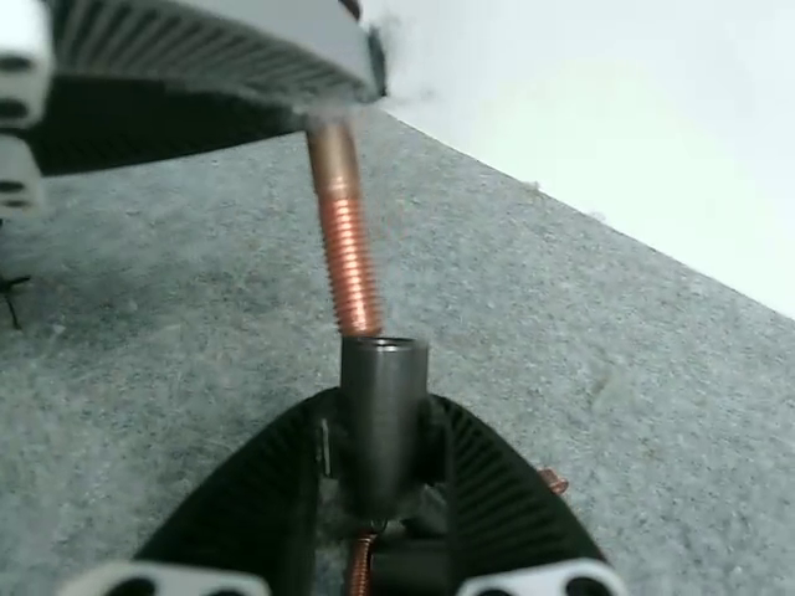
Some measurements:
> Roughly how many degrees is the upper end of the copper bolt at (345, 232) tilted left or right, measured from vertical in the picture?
Left by 9 degrees
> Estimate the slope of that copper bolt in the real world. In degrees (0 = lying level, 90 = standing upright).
50 degrees
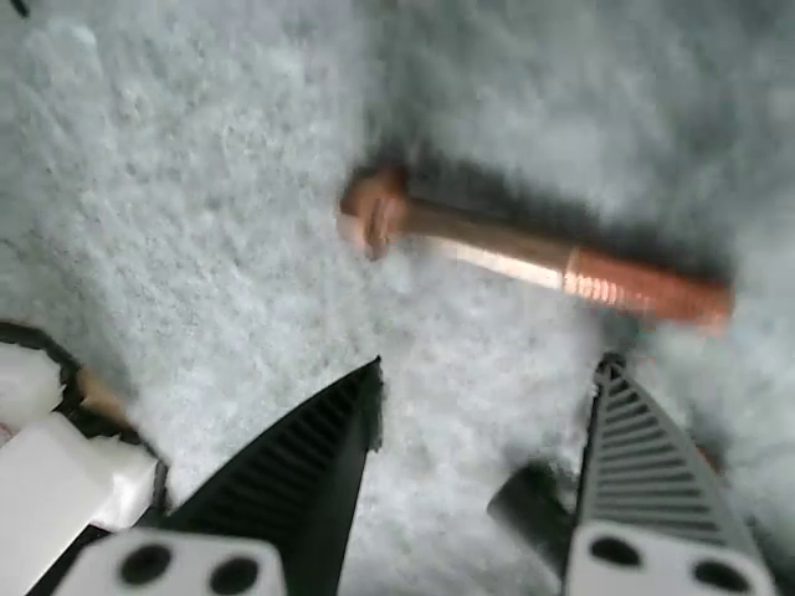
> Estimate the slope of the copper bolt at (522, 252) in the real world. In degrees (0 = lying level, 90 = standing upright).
4 degrees
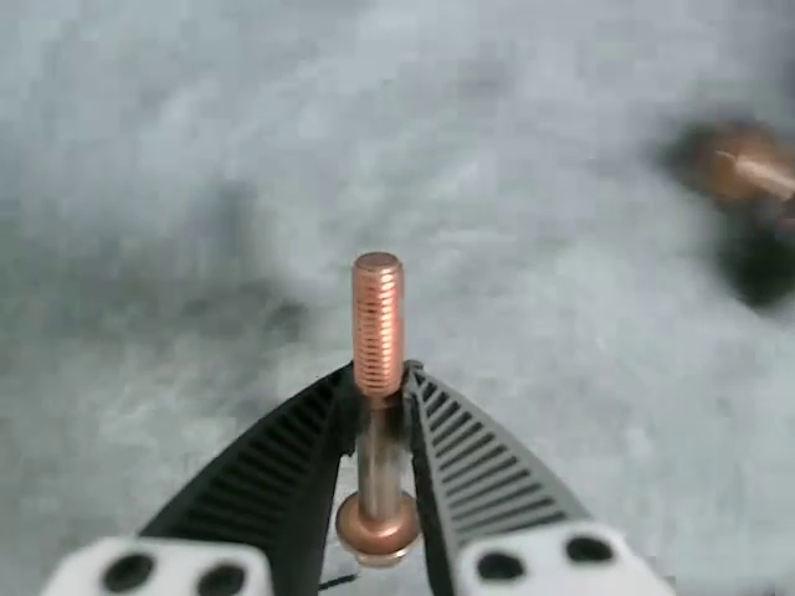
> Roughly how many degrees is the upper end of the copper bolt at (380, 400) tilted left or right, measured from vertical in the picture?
Left by 1 degree
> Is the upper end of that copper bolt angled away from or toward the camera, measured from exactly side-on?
Toward the camera
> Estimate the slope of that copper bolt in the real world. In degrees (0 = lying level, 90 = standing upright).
10 degrees
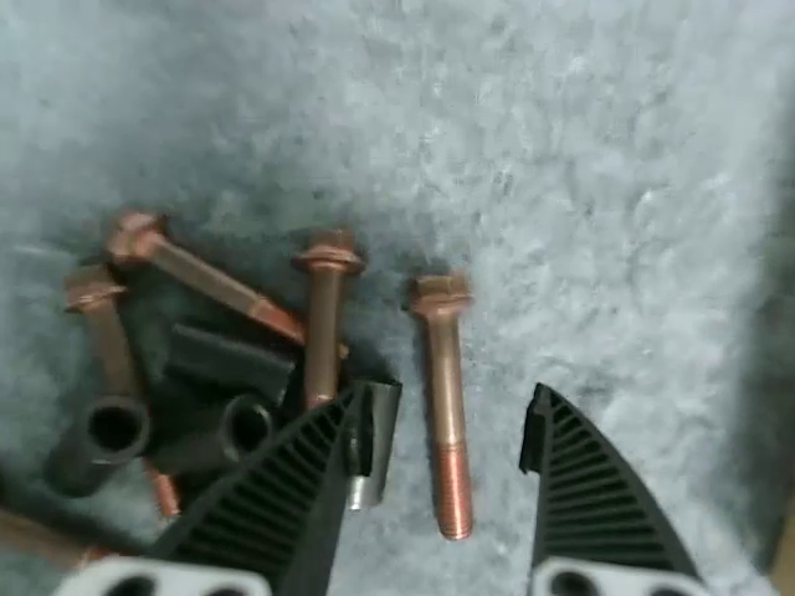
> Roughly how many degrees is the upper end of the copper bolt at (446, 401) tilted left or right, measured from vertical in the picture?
Left by 4 degrees
